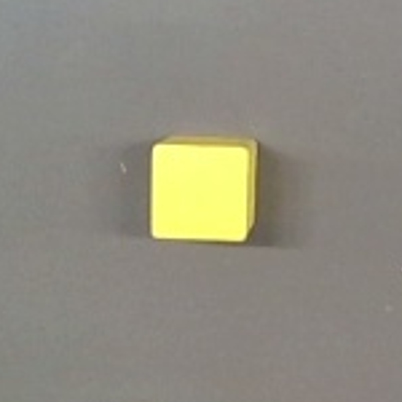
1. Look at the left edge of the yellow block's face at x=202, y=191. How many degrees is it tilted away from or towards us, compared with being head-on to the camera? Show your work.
Normal (right, down, forward): [-0.20, 0.12, -0.97]
Result: 11° away from us
